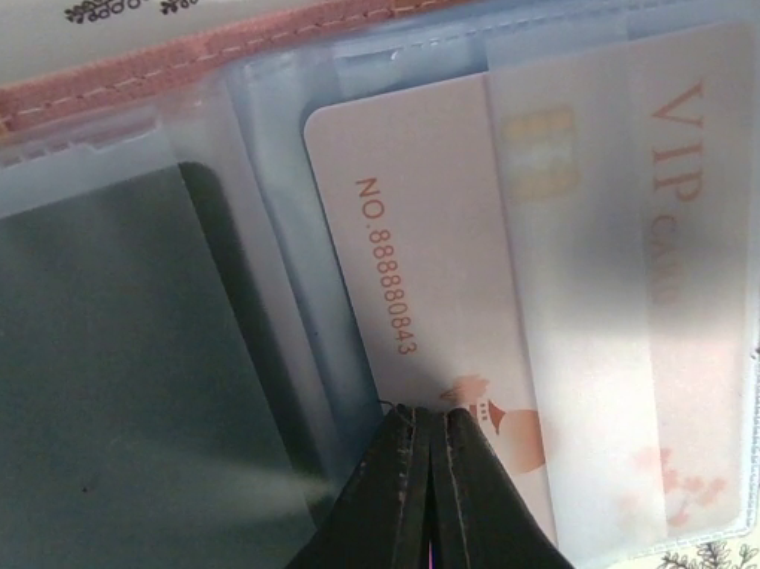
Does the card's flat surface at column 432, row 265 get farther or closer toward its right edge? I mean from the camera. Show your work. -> Normal (right, down, forward): (0.16, 0.49, -0.86)
Result: farther
